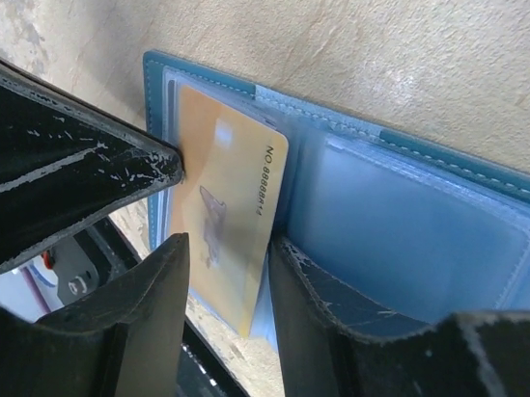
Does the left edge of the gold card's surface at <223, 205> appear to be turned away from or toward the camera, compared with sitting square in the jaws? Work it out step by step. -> Normal (right, down, forward): (-0.62, 0.35, -0.70)
Line between the fingertips: (1.00, 0.00, 0.08)
Result: Away.
